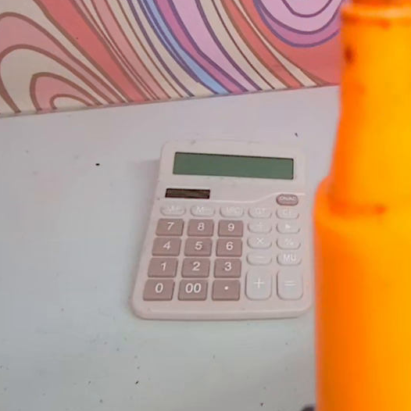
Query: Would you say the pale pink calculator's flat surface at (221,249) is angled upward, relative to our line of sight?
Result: yes
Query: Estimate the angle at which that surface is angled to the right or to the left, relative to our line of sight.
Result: 0 degrees
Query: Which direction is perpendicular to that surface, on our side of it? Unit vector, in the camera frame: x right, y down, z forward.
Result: [-0.01, -0.68, -0.73]
